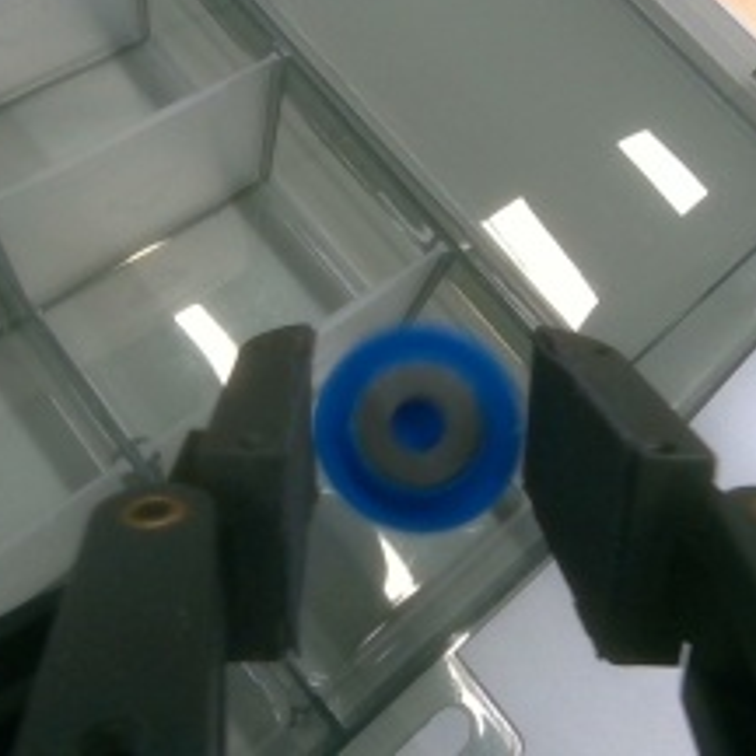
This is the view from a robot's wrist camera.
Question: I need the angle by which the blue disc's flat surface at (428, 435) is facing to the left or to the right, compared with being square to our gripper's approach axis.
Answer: 1 degree to the left

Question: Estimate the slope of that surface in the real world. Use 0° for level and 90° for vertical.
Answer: 24 degrees

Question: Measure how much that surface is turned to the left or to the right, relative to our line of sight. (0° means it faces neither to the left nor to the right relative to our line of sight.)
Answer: 6 degrees to the right

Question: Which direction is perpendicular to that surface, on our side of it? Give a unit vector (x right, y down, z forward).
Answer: (0.03, 0.06, -1.00)

